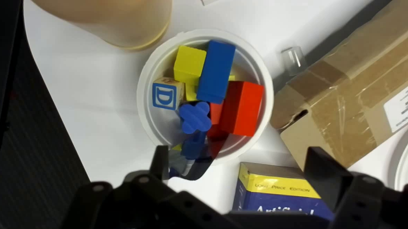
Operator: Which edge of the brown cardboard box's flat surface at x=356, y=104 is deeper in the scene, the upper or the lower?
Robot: The lower edge
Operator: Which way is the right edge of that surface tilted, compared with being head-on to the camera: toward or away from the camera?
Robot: Away from the camera
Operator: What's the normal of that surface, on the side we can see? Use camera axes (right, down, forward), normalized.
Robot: [0.26, 0.29, -0.92]
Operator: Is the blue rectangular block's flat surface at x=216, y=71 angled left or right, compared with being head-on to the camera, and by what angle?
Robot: Right by 9 deg
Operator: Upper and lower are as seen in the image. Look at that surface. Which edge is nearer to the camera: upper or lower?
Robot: The lower edge
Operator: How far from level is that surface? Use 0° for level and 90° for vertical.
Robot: 23 deg
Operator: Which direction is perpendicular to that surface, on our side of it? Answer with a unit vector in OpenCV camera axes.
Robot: [0.10, -0.20, -0.97]
